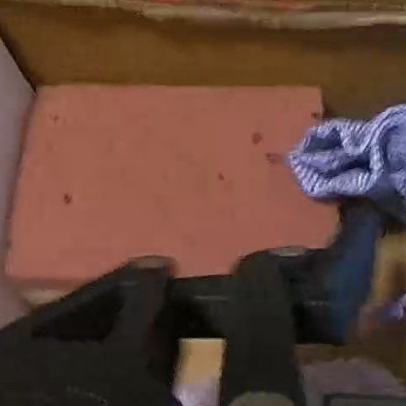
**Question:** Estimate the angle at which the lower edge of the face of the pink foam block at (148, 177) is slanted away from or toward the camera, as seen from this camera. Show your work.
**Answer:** Normal (right, down, forward): (-0.05, -0.49, -0.87)
Result: toward by 32°

